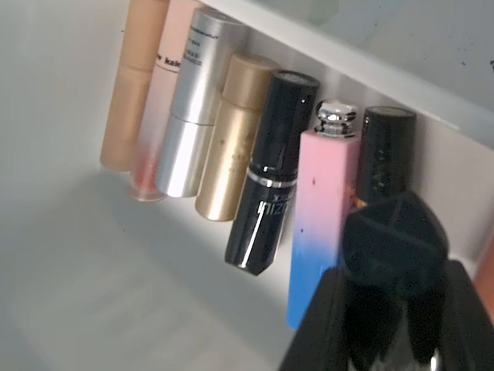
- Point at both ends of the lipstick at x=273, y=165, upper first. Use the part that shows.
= x=296, y=71 and x=246, y=273
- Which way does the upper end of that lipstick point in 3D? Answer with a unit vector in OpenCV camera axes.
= (0.19, -0.88, -0.43)
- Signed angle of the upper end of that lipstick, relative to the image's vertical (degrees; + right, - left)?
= 14
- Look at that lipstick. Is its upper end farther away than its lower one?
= No.
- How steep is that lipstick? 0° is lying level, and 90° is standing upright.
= 1 degree.
